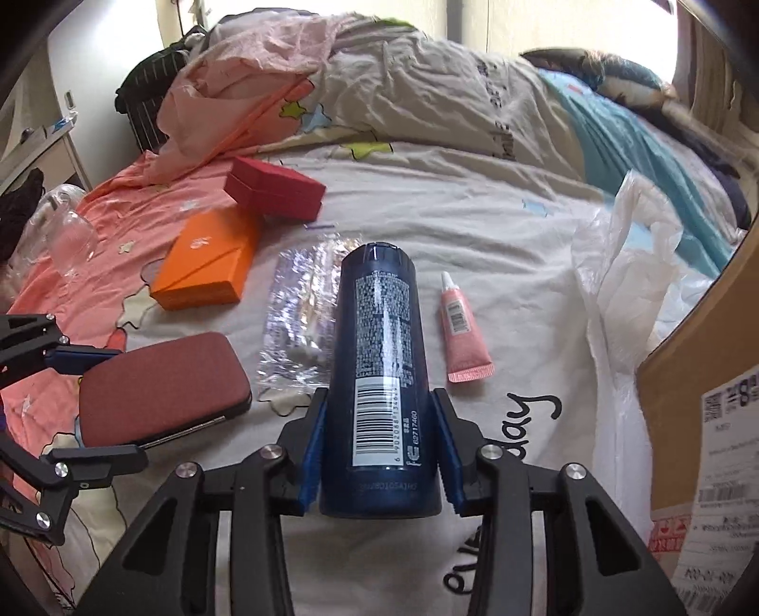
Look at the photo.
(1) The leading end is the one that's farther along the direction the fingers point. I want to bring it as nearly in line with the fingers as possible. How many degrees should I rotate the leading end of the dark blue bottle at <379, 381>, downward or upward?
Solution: turn it down by 35 deg
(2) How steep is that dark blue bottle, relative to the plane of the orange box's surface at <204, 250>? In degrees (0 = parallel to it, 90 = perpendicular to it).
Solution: 7 deg
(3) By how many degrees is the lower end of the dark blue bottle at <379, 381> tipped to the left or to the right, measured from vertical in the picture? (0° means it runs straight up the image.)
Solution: 0 deg
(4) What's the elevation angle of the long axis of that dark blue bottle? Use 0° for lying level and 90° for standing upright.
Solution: 5 deg
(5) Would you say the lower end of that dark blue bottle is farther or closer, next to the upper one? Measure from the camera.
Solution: closer
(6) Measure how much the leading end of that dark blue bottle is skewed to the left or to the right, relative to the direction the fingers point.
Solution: 0 deg
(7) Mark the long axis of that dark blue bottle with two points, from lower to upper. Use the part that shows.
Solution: <379, 518> and <380, 242>
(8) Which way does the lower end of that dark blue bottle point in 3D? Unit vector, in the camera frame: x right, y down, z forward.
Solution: [-0.01, 0.72, -0.69]
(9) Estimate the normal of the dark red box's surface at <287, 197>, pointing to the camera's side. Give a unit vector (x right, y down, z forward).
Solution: [0.67, 0.51, -0.54]
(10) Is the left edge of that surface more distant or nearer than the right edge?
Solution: nearer
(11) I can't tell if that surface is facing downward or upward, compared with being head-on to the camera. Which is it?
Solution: down
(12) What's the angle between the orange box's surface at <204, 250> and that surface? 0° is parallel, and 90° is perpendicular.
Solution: 82 deg
